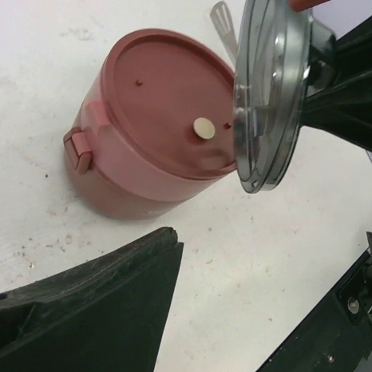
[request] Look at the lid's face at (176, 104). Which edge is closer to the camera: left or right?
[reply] The left edge.
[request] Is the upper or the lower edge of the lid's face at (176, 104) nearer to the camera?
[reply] The lower edge.
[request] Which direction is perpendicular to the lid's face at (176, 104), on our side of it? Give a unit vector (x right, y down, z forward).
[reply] x=0.43, y=-0.34, z=-0.83
